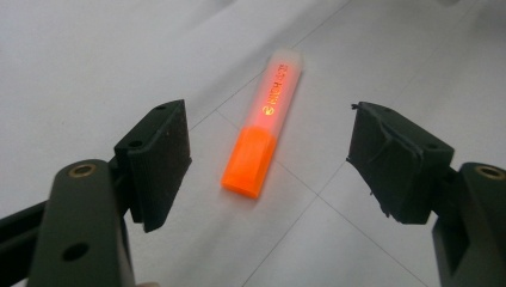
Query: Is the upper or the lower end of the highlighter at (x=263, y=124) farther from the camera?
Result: upper
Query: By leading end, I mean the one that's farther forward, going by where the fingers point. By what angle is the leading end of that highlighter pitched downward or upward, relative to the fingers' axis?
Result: up by 45 degrees
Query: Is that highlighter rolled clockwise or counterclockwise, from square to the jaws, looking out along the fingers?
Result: CW
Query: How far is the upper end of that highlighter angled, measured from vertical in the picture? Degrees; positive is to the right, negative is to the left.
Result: 21
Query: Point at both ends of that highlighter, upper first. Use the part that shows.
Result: (x=291, y=51) and (x=237, y=193)
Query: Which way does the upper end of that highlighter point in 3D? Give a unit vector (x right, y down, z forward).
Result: [0.32, -0.84, 0.44]
